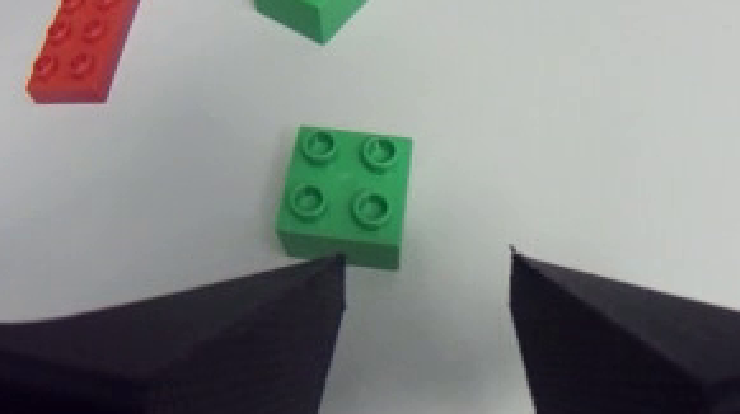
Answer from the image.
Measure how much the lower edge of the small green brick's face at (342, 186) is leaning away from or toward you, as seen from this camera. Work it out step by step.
Normal (right, down, forward): x=-0.03, y=-0.41, z=-0.91
Result: 26° toward

